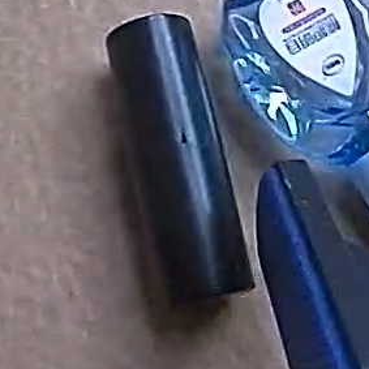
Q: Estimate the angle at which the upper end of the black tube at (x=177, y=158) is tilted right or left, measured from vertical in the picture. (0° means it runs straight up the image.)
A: 11° left
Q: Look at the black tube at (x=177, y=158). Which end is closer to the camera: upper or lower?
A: the lower end
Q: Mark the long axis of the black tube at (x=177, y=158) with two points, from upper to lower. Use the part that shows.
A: (x=149, y=16) and (x=205, y=300)
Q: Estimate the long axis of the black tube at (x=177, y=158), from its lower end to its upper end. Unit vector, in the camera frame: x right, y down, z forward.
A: (-0.19, -0.97, 0.13)
